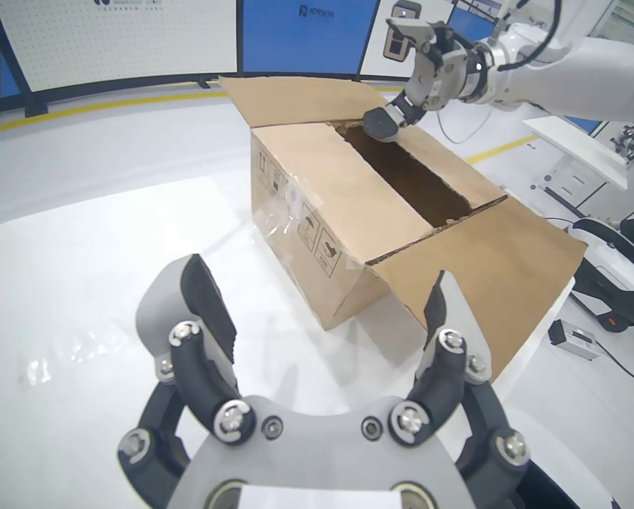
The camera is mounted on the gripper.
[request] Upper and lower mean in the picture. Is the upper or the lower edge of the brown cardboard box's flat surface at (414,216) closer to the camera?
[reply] Lower.
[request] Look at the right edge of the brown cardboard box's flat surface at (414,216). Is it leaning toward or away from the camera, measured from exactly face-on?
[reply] Away.
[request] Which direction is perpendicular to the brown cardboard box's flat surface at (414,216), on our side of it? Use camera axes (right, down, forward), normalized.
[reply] (0.17, -0.58, -0.79)
